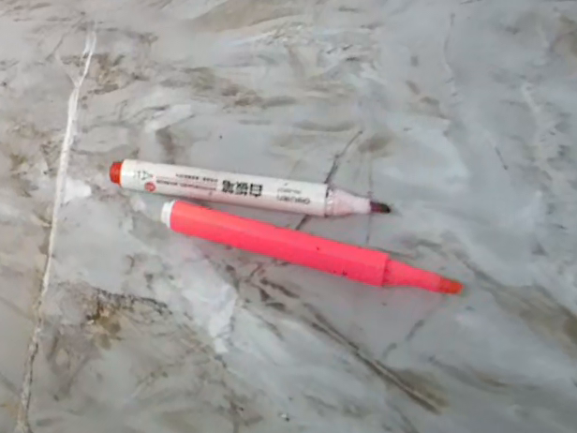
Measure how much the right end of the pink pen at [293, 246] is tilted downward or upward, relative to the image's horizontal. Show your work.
Ends: right [461, 291]; left [160, 211]
Result: Down by 15 degrees.
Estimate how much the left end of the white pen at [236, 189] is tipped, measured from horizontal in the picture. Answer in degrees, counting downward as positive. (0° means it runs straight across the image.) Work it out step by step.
Ends: left [109, 172]; right [391, 210]
Result: -8
